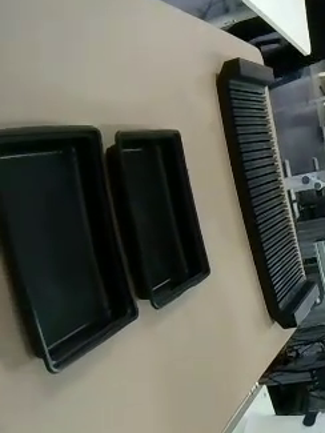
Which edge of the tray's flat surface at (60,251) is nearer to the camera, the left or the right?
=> Left
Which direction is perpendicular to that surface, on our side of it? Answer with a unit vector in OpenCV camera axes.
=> [0.82, -0.19, -0.54]
